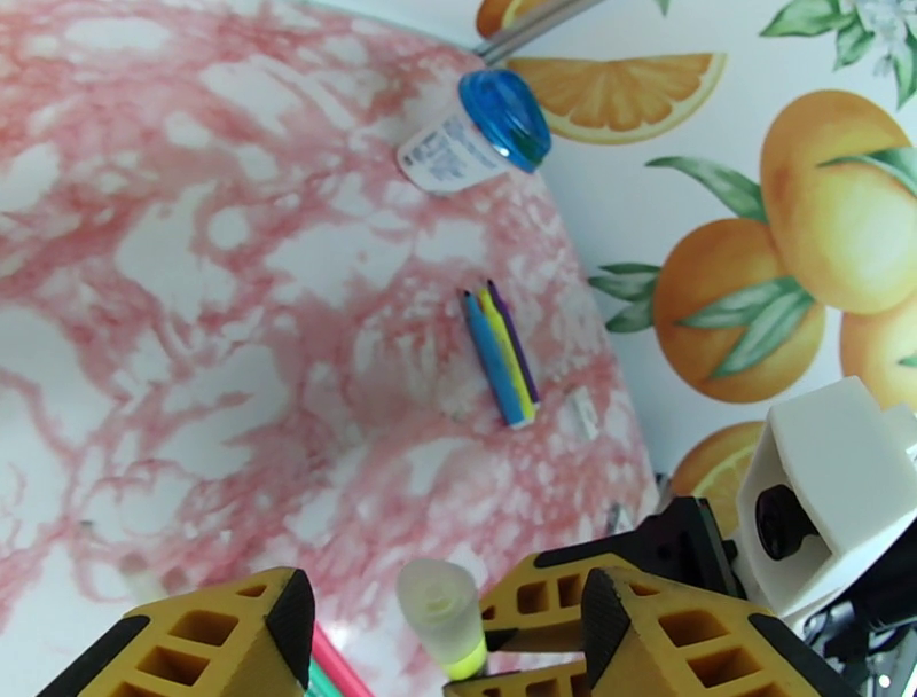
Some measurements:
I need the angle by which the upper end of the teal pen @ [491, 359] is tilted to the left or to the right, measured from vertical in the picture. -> left by 21 degrees
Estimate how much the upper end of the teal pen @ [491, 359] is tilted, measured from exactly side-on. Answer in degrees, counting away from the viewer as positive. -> -4
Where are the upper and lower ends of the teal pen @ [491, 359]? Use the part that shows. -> [465, 291] and [518, 427]
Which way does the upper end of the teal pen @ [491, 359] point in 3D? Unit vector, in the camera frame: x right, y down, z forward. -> x=-0.37, y=-0.93, z=-0.02
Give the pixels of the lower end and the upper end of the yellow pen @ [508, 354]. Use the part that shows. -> [532, 419] and [482, 289]
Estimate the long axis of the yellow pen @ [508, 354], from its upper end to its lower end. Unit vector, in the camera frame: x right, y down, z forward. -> x=0.36, y=0.93, z=-0.01
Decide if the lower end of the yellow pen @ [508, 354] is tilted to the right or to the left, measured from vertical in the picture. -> right
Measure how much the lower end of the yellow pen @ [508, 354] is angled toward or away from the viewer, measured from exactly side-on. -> away by 2 degrees
